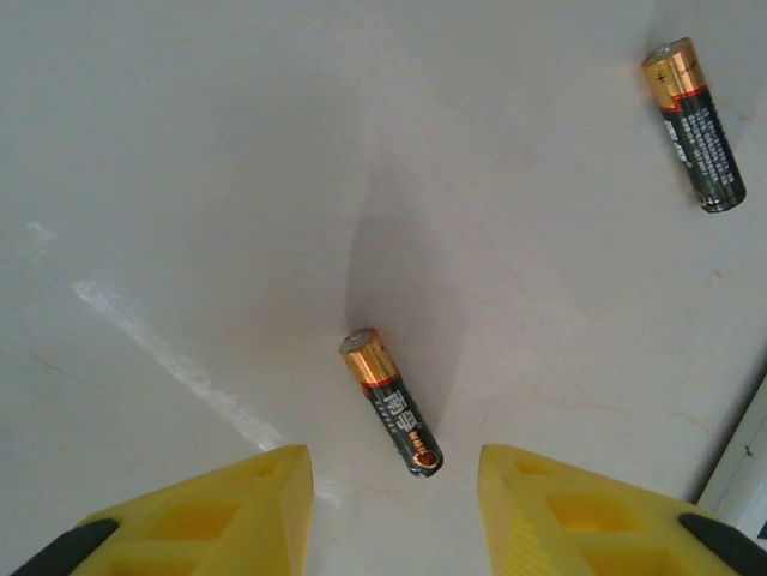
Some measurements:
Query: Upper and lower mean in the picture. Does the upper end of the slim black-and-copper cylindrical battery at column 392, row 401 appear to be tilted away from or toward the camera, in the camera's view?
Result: Toward
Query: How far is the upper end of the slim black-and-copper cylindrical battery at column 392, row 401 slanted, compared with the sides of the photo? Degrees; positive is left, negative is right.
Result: 30
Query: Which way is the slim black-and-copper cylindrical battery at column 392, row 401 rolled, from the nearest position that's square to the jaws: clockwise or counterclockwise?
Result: Counterclockwise
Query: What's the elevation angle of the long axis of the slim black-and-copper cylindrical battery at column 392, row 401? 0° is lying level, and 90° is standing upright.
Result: 1°
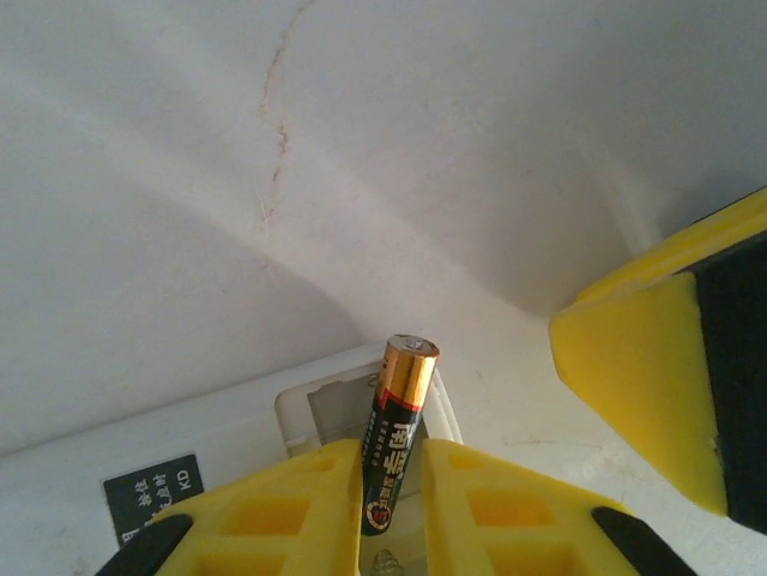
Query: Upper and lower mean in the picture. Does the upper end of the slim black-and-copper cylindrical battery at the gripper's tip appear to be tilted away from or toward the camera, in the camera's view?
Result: Toward
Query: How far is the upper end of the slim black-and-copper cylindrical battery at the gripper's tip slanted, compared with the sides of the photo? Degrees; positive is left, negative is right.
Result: -12
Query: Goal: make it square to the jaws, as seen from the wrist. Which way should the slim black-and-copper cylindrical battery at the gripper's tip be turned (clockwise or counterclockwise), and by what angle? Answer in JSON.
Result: {"turn": "counterclockwise", "degrees": 12}
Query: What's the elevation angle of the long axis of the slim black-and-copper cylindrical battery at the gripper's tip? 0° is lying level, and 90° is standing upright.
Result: 18°
